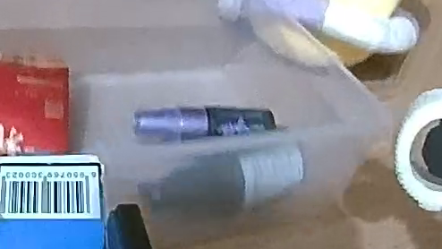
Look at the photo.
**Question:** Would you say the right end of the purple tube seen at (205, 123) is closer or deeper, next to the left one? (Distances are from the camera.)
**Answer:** deeper

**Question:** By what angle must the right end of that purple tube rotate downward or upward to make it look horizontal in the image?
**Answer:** turn it 3 deg down

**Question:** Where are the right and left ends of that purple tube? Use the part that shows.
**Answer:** (276, 119) and (134, 127)

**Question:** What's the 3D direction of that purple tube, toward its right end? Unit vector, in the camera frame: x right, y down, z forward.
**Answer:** x=0.96, y=-0.05, z=0.27

